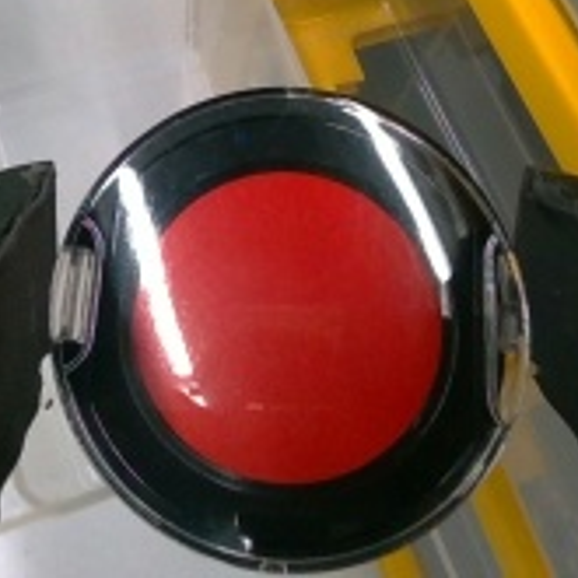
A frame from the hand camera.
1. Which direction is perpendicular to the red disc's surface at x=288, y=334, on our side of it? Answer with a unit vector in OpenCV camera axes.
(0.08, -0.09, -0.99)
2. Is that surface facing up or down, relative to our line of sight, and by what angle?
2° up
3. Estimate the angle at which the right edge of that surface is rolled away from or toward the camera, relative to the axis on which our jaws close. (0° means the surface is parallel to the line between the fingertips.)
2° toward
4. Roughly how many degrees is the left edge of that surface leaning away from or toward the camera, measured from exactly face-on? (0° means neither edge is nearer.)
4° toward
